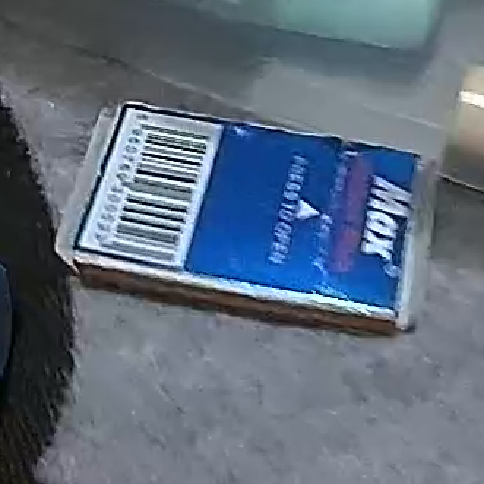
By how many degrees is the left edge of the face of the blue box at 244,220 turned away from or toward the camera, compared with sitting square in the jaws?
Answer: 1 degree away from the camera.
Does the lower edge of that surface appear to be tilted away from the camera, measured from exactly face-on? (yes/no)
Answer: No.
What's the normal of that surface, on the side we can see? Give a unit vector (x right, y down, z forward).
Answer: x=-0.02, y=-0.44, z=-0.90
